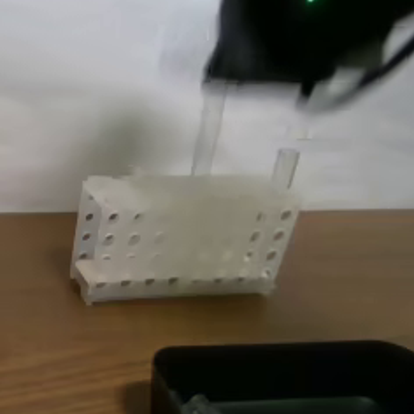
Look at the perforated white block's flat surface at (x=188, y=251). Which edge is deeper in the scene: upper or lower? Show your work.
Normal (right, down, forward): [0.49, 0.37, -0.79]
Result: Lower
